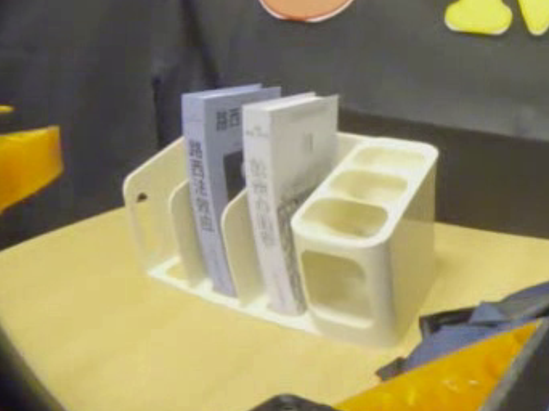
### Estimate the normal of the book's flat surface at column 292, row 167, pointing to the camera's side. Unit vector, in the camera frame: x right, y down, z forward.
(0.88, 0.12, -0.46)

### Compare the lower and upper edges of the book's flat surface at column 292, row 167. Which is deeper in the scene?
Lower

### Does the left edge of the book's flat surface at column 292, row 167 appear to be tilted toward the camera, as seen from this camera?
Yes

